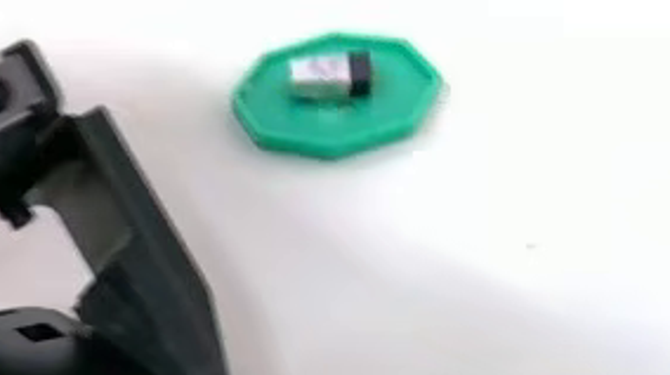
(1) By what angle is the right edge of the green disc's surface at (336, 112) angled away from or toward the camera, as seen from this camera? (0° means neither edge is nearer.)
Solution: 2° away from the camera.
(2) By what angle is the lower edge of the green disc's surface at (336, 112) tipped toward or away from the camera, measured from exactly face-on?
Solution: 55° toward the camera.
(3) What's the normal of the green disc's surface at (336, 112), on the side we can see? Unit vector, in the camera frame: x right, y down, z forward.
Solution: (0.03, -0.78, -0.63)
